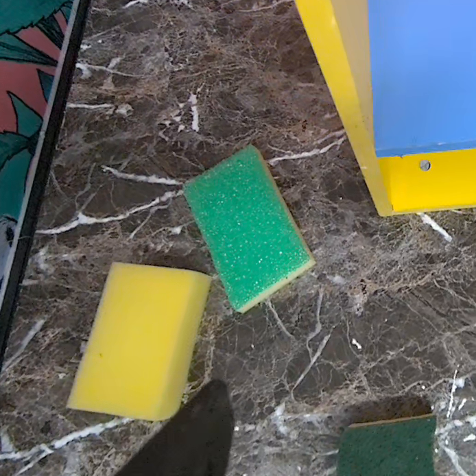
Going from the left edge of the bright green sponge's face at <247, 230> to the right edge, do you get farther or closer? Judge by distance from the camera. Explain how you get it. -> Normal (right, down, forward): [-0.35, -0.22, -0.91]
Result: closer
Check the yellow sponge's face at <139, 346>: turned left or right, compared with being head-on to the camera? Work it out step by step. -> Normal (right, down, forward): [-0.36, -0.22, -0.91]
Result: left
